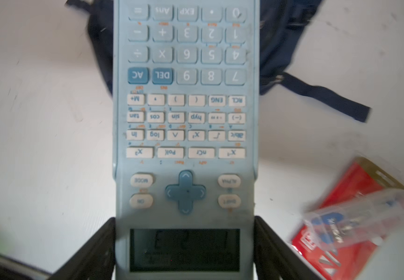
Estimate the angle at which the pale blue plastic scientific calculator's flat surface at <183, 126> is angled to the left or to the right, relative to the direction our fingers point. 0°
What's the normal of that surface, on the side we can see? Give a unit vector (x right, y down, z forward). (0.13, -0.03, -0.99)
